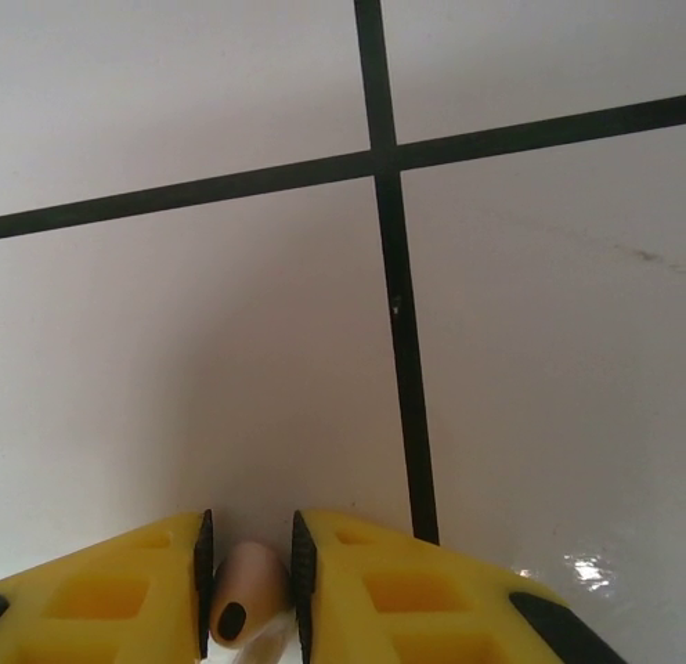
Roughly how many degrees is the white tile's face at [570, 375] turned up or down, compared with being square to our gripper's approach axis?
21° up

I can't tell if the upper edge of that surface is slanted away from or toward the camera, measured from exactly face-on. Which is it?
Toward

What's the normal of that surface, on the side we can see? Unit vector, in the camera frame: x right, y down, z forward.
(-0.01, 0.09, -1.00)

